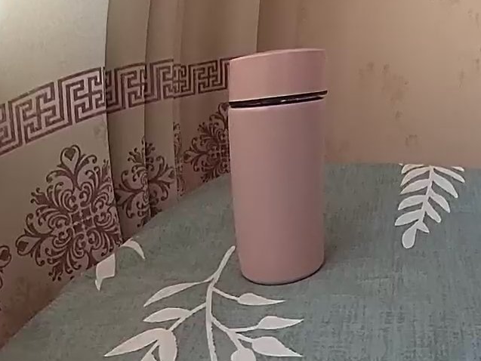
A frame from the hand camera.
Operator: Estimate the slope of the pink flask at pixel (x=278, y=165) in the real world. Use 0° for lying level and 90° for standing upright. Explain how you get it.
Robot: Ends: upper (x=285, y=50); lower (x=280, y=283)
Axis, lower to upper (right, down, forward): (-0.08, -0.96, -0.26)
Up: (-0.12, -0.96, -0.25)
Result: 88 degrees
